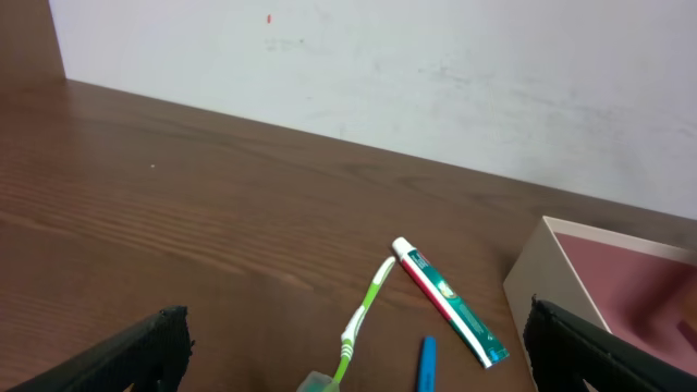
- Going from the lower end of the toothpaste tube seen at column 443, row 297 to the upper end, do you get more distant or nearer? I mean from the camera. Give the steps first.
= Ends: upper column 396, row 240; lower column 498, row 363
Axis, lower to upper (right, down, forward): x=-0.48, y=-0.60, z=0.64
Result: more distant
